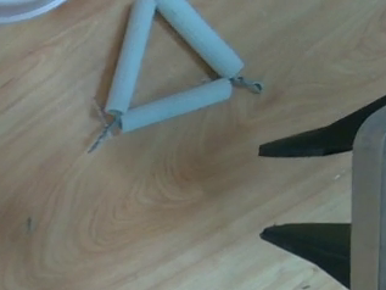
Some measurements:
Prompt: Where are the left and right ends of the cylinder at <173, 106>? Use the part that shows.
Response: <119, 123> and <231, 87>

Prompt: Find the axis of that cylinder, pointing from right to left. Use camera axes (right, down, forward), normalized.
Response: [-0.86, 0.25, -0.45]

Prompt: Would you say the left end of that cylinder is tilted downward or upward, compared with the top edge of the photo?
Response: Downward

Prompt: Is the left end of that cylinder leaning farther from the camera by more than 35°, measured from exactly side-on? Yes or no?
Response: No

